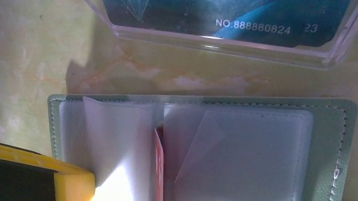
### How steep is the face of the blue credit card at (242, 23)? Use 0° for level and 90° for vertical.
51°.

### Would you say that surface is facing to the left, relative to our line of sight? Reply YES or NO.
YES

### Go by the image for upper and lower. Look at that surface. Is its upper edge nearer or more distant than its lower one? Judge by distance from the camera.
Nearer.

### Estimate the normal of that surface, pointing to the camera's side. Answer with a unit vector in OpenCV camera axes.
[-0.39, 0.77, -0.50]

